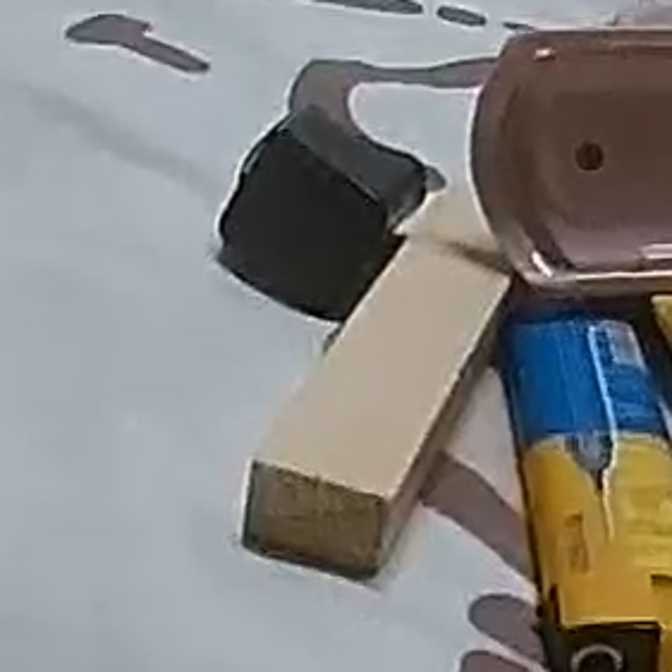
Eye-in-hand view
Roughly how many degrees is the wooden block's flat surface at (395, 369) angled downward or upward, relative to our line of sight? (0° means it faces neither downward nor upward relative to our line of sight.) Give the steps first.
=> Normal (right, down, forward): [0.09, -0.86, -0.49]
Result: up by 59 deg
